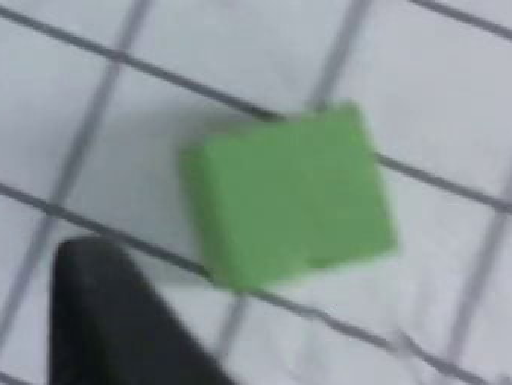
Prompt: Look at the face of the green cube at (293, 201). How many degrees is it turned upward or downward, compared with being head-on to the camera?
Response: Up by 2°

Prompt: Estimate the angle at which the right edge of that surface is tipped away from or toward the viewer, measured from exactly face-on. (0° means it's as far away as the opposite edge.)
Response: Away by 12°

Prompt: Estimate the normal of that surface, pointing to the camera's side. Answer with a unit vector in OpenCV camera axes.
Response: x=0.18, y=-0.04, z=-0.98

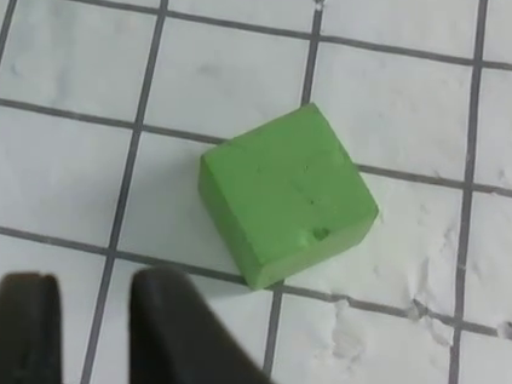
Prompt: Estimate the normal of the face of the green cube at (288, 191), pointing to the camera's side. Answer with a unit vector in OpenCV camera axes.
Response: x=0.07, y=-0.28, z=-0.96

